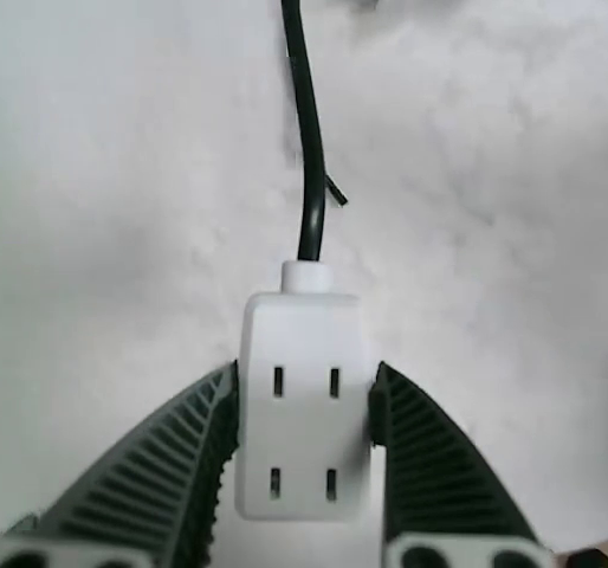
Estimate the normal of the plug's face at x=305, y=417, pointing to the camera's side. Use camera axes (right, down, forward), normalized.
[0.07, -0.12, -0.99]
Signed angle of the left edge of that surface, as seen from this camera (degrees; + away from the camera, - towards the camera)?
-4
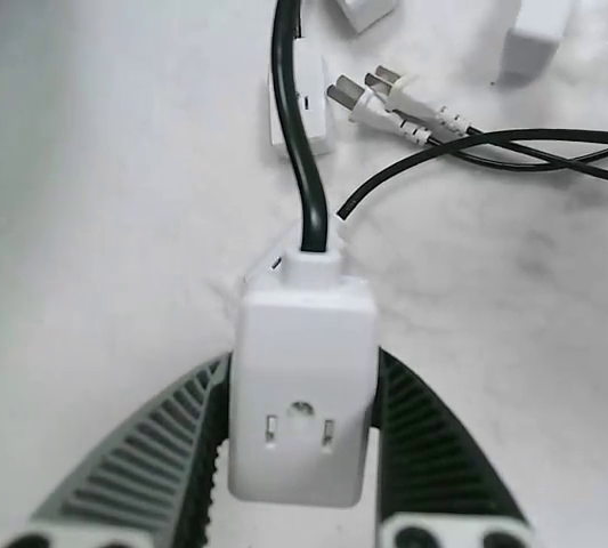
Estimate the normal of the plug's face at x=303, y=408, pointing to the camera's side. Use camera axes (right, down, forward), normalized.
[0.00, 0.13, -0.99]
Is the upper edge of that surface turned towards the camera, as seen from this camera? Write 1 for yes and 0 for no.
1
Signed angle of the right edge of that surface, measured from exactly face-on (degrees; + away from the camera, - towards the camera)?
0
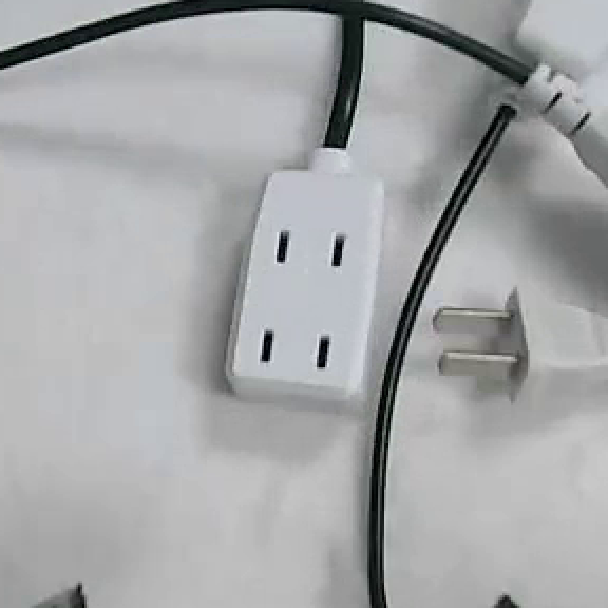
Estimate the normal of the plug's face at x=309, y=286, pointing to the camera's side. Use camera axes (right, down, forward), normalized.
[-0.06, -0.29, -0.96]
